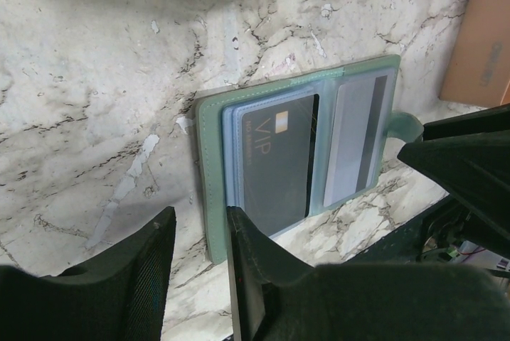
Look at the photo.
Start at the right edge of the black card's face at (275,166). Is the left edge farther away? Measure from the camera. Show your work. Normal (right, down, forward): x=0.60, y=0.36, z=-0.72
Result: no
